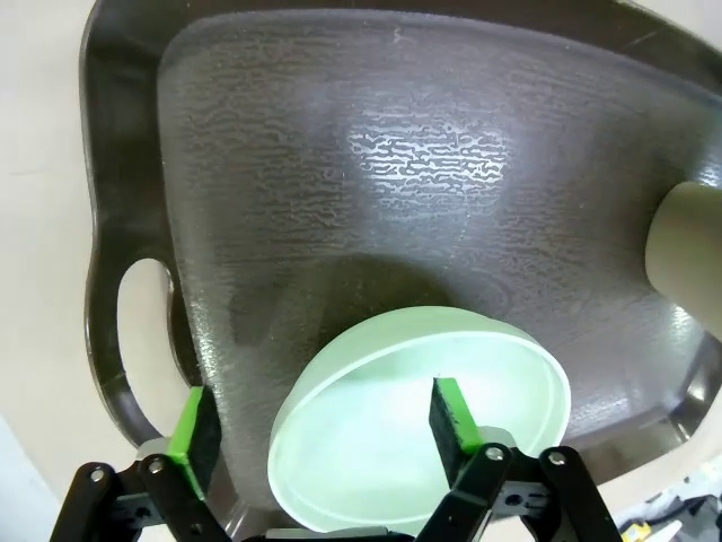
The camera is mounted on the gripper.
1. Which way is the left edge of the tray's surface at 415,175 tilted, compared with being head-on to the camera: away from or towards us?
towards
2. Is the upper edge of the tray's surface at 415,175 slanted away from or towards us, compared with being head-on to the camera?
towards
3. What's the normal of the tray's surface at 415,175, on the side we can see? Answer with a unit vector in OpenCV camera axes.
[0.15, 0.41, -0.90]
